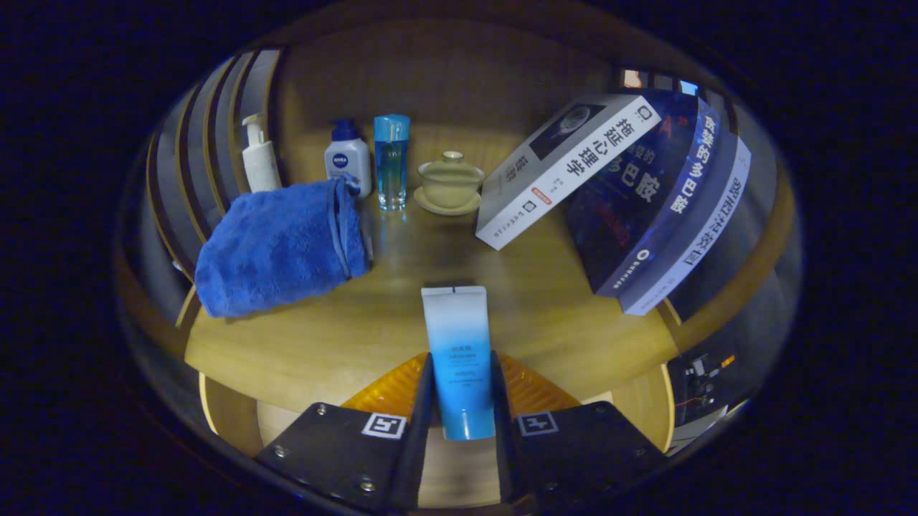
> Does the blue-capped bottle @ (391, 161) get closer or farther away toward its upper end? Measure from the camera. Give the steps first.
Ends: upper (390, 114); lower (395, 209)
Axis, lower to upper (right, down, forward): [0.11, -0.62, -0.78]
Result: Closer.
